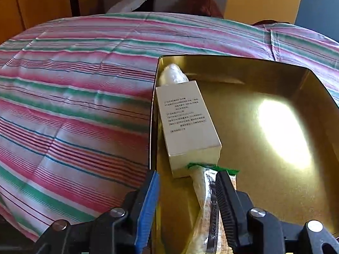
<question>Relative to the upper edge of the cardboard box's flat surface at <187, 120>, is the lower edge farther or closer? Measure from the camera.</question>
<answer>Closer</answer>
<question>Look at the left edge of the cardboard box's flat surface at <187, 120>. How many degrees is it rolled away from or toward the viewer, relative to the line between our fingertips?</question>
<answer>0°</answer>
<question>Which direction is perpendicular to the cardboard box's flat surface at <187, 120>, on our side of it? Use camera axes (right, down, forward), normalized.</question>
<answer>x=-0.06, y=-0.59, z=-0.80</answer>
